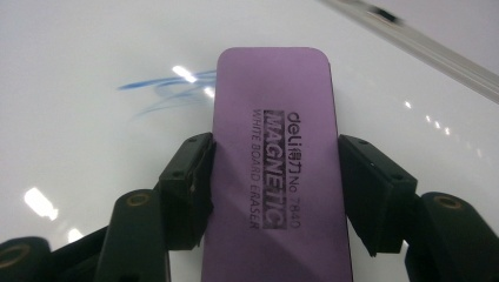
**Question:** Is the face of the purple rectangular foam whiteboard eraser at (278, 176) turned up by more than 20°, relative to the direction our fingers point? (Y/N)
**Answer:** Y

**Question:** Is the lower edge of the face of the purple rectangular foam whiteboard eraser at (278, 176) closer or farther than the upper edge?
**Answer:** Closer

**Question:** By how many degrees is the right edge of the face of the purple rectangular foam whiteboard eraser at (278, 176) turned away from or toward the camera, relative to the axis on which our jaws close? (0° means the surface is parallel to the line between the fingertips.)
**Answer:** Toward by 2°

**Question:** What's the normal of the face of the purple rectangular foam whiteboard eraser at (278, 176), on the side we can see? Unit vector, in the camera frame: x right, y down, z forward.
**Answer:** (-0.03, -0.30, -0.95)

